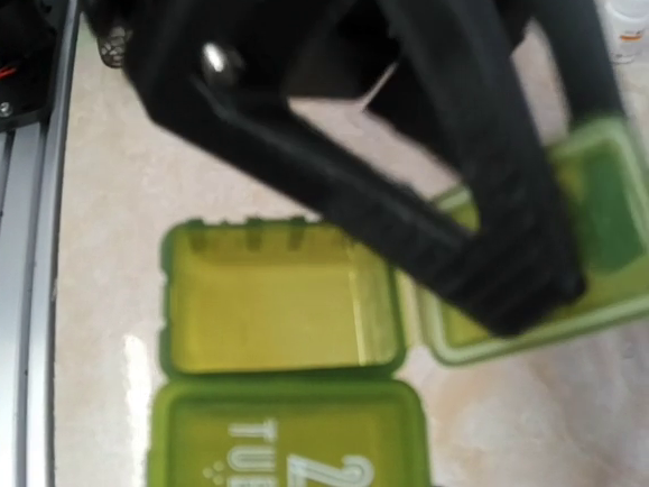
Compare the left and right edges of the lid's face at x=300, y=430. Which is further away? right
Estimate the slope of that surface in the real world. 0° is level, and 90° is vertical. 19°
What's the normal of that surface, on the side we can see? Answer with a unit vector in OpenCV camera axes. (0.21, -0.37, -0.90)
